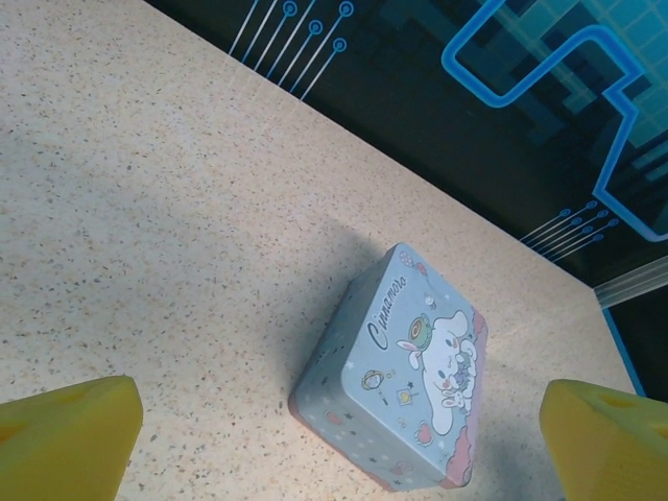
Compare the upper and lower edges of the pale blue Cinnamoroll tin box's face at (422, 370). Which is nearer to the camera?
Lower.
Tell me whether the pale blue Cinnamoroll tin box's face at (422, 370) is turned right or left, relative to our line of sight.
Right.
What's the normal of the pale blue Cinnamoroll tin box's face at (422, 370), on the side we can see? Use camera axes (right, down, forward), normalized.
[0.58, -0.48, -0.66]
